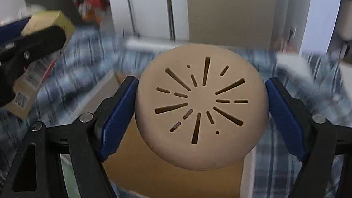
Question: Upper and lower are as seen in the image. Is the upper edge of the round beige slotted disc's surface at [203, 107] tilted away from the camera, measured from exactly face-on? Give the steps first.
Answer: Normal (right, down, forward): x=-0.08, y=-0.36, z=-0.93
Result: Yes.

